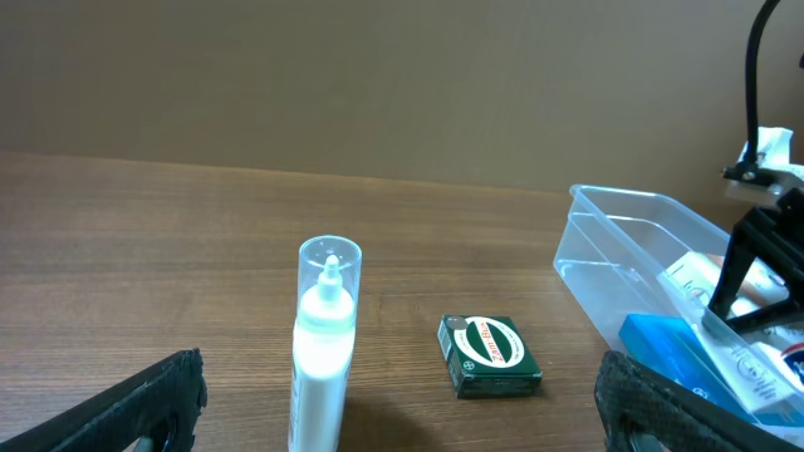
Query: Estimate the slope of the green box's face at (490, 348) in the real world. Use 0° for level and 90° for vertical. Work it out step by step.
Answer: Normal (right, down, forward): [0.16, -0.86, -0.49]
Up: [0.16, -0.86, -0.49]
Result: 0 degrees
